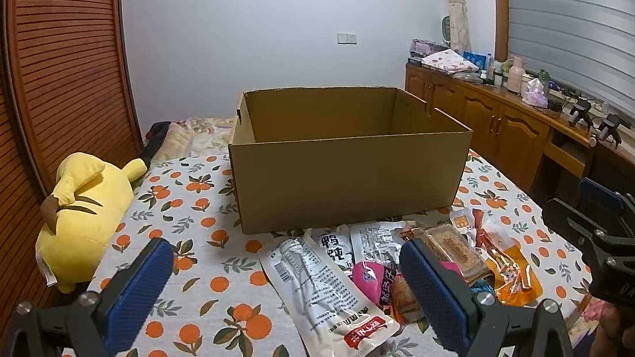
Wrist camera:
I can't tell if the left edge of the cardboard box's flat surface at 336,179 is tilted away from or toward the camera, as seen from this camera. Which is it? Toward
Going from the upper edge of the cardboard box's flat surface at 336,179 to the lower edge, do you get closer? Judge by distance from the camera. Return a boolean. False
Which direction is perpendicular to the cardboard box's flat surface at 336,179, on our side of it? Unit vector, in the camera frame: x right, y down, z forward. x=0.20, y=0.56, z=-0.81
